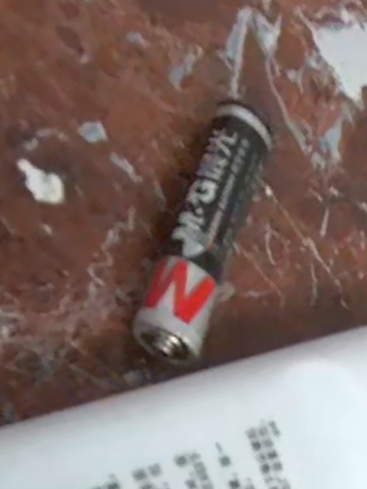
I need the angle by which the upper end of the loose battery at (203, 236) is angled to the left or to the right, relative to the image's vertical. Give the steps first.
Ends: upper (247, 106); lower (161, 358)
Result: 19 degrees to the right
